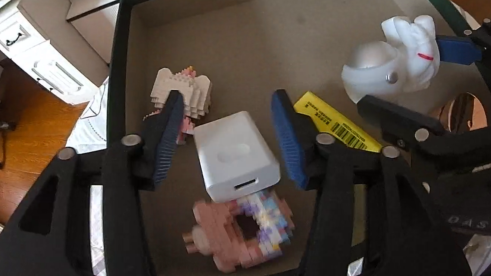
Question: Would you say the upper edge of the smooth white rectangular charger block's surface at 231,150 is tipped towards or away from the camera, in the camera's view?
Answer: Away

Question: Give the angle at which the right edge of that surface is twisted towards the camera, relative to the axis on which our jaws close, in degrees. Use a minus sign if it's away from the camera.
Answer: 15

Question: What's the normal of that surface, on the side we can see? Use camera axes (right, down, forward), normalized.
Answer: (-0.20, -0.66, -0.73)

